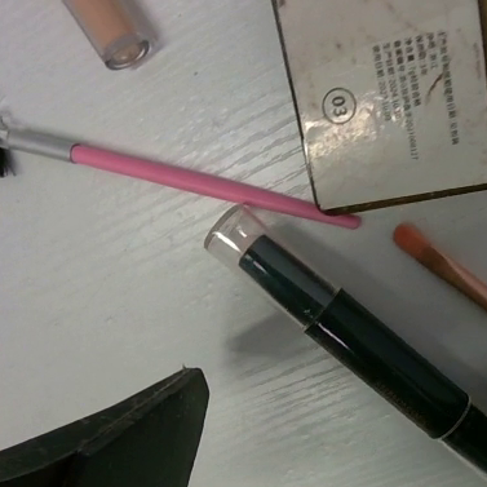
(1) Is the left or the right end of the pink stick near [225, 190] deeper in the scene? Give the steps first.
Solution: Ends: right [359, 224]; left [71, 151]
Axis, left to right (right, down, forward): (0.93, 0.23, -0.28)
Result: Left.
